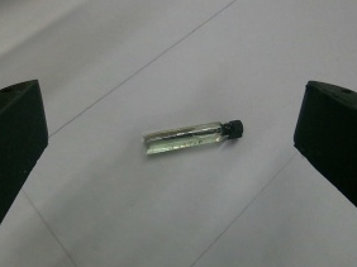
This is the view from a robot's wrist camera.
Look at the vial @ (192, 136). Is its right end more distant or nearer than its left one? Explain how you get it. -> Ends: right (243, 127); left (144, 144)
Axis, left to right (right, down, forward): x=0.97, y=-0.17, z=0.17
Result: More distant.
